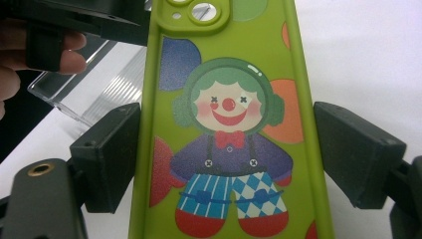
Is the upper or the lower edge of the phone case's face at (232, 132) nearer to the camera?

Lower

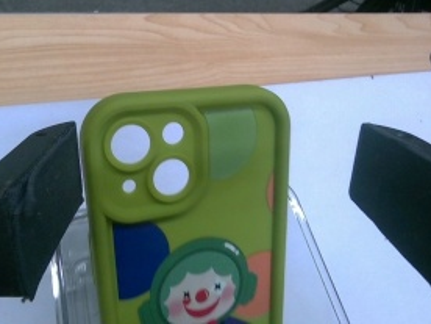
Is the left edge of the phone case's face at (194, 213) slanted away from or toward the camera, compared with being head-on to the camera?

Toward

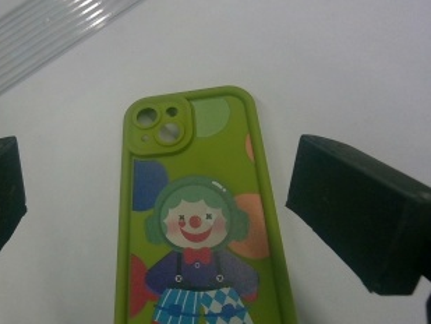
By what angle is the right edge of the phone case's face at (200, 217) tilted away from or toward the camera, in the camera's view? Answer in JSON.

{"direction": "toward", "degrees": 3}

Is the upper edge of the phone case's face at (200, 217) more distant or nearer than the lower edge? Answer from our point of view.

More distant

